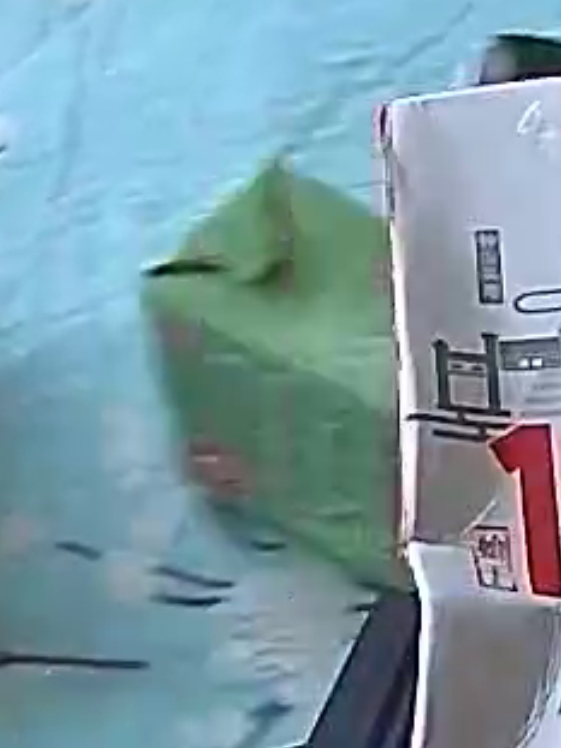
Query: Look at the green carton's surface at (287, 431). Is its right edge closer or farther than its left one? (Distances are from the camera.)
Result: closer
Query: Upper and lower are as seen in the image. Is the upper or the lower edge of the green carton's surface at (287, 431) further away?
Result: lower
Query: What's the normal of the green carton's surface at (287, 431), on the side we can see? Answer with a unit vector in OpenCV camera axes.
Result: x=-0.57, y=0.64, z=-0.52
